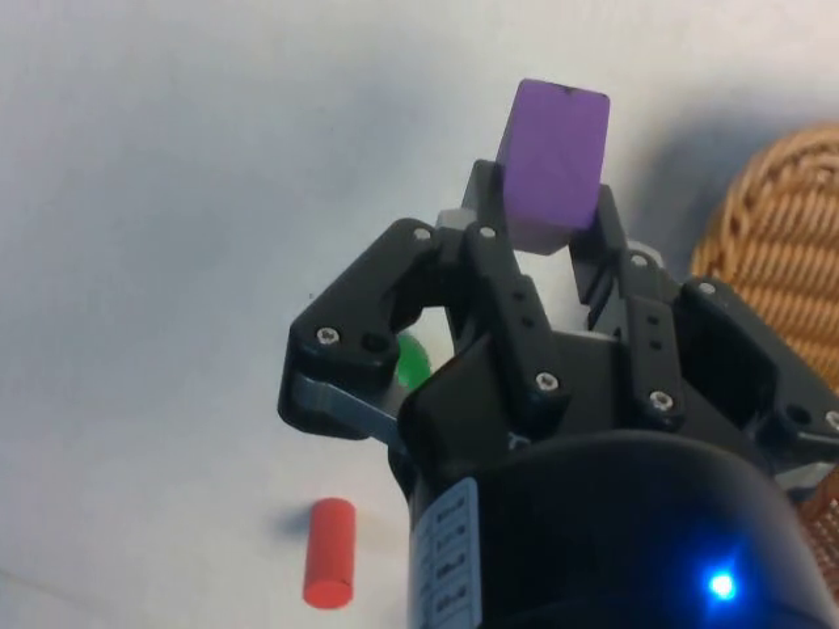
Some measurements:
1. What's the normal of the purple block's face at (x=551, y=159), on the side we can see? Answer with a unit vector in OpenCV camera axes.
(0.02, -0.24, -0.97)
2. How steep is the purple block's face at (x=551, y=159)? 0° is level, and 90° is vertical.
51 degrees.
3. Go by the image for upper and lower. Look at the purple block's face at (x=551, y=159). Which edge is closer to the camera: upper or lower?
The lower edge.
